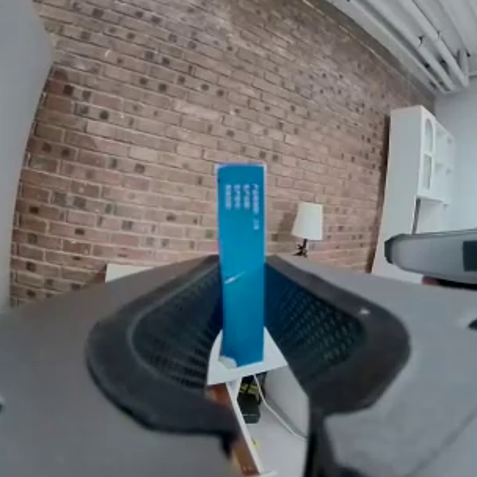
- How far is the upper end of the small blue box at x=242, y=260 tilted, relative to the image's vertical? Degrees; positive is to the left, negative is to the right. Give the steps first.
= Ends: upper x=239, y=165; lower x=246, y=366
Result: 2
